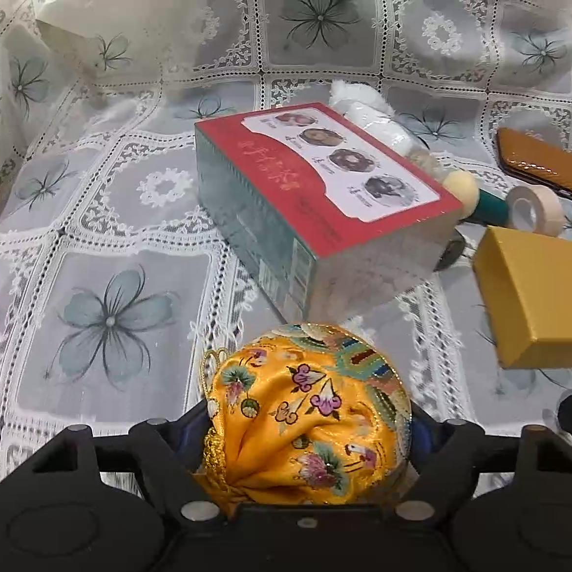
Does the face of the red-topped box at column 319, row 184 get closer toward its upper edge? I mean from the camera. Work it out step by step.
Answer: Normal (right, down, forward): (0.07, -0.64, -0.76)
Result: No
